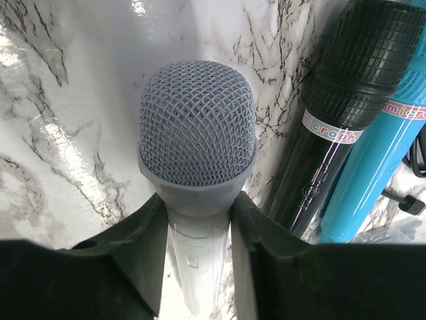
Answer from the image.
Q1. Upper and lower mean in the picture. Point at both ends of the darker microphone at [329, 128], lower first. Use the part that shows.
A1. [278, 226] and [395, 2]

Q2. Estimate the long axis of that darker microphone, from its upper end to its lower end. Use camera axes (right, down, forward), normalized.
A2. (-0.17, 0.78, 0.60)

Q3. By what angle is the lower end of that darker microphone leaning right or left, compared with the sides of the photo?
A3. 28° left

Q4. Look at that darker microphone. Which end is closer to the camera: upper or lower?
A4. Upper

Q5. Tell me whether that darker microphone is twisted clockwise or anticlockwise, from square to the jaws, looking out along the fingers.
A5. Clockwise

